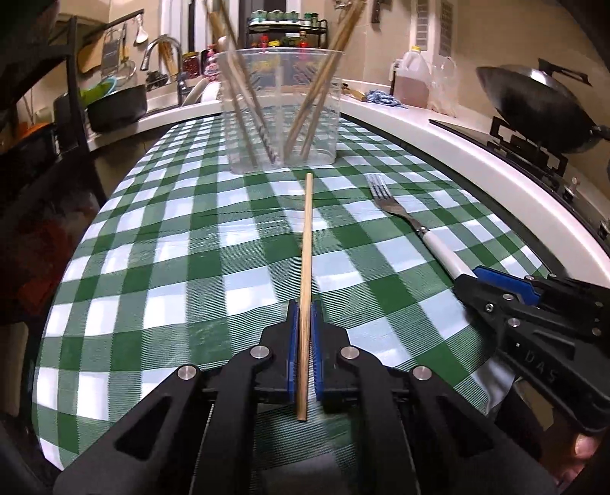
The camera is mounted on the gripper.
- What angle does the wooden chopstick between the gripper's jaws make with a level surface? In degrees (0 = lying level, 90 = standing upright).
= 1°
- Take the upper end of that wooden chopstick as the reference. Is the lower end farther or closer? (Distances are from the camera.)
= Closer
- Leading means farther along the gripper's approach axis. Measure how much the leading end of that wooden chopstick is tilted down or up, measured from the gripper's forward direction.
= 26° up
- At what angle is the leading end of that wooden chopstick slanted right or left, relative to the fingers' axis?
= 2° right
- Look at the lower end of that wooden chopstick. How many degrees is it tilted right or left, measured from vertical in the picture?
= 2° left
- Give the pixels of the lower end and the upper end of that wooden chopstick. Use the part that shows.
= column 301, row 420 and column 309, row 173
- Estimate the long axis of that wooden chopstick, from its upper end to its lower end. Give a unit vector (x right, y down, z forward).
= [-0.03, 0.66, -0.75]
